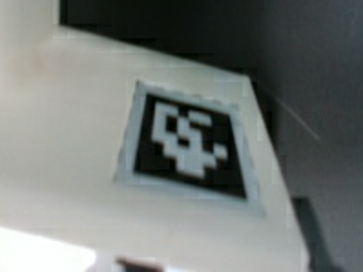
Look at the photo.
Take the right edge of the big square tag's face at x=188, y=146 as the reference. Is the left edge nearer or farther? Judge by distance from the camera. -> Nearer.
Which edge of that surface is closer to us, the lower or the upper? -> Lower.
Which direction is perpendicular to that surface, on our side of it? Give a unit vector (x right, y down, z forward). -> (0.16, -0.87, -0.47)
